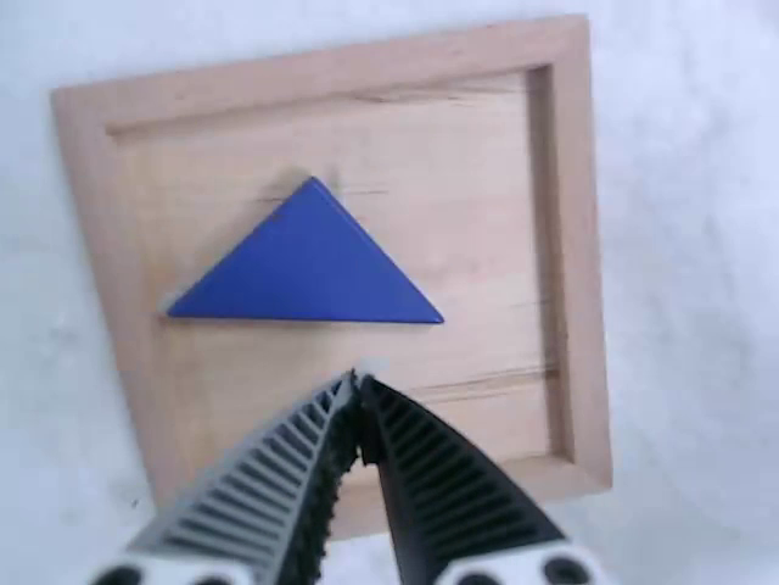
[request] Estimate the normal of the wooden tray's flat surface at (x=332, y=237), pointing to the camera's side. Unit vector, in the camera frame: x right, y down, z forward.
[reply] x=0.07, y=0.21, z=-0.98
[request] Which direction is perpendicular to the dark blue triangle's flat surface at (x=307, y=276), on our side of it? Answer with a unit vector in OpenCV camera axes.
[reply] x=0.05, y=0.18, z=-0.98
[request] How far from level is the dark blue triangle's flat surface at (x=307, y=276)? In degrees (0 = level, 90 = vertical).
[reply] 2 deg
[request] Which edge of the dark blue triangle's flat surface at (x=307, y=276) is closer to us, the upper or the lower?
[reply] upper
